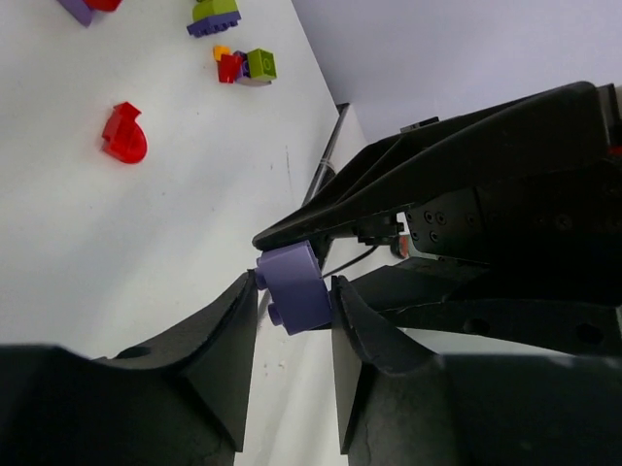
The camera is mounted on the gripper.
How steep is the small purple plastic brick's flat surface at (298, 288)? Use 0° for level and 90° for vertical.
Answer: 63°
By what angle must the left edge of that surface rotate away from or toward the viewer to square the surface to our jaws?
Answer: Turn it away from the viewer by 1°
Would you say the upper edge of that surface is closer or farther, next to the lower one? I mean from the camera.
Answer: Closer
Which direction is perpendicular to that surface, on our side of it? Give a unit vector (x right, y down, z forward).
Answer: x=0.01, y=0.24, z=-0.97
